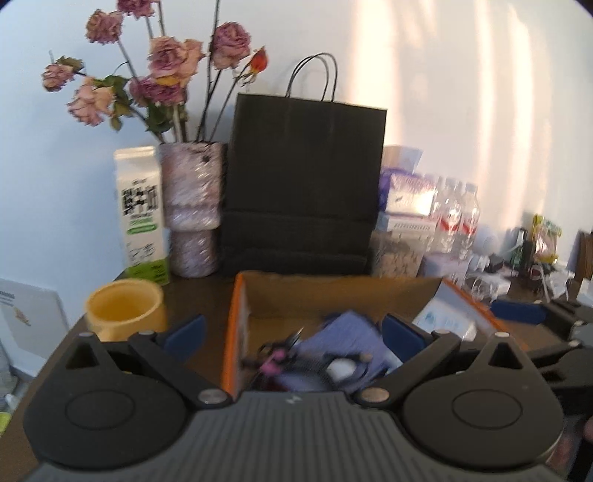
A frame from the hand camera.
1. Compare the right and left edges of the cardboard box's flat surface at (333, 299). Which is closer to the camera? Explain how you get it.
Normal (right, down, forward): x=0.12, y=0.33, z=-0.94
Result: Left
